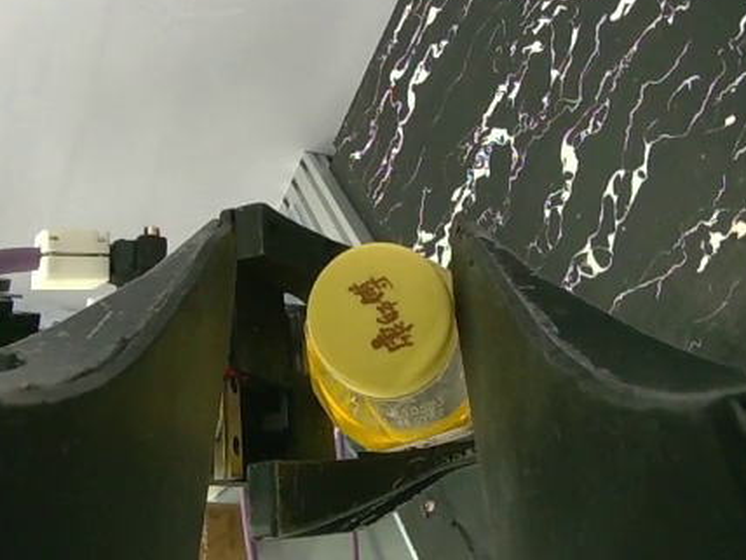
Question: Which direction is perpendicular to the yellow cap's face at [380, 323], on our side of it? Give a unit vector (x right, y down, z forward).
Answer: x=-0.04, y=-0.26, z=-0.96

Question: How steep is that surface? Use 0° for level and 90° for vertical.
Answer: 54°

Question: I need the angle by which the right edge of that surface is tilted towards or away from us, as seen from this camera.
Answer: 2° towards us

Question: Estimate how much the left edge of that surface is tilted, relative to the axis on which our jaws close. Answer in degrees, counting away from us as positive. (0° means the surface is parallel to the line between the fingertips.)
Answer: 4

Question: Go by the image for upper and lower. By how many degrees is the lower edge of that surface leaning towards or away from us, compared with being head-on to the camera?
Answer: 12° towards us

